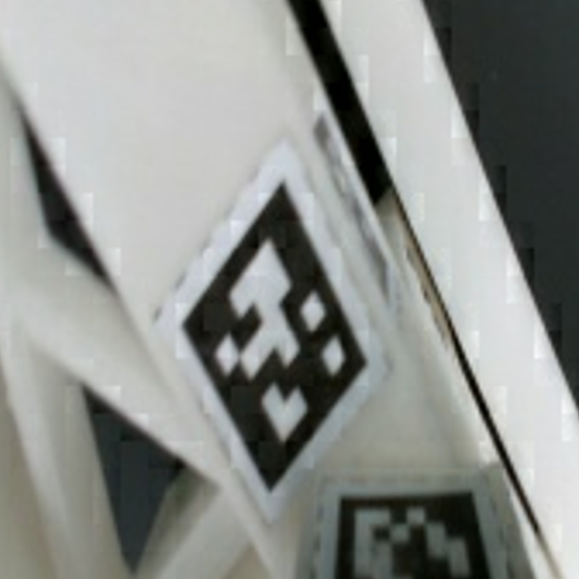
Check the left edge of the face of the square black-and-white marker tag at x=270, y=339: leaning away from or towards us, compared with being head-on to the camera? Away from us.
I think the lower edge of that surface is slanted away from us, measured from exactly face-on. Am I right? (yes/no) Yes.
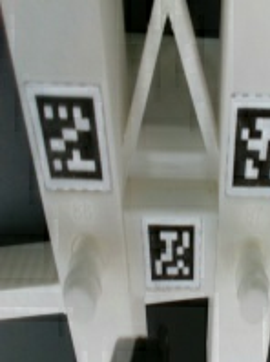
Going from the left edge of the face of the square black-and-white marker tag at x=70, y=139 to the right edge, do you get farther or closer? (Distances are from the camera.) Closer.
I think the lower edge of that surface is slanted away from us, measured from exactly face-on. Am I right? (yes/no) Yes.
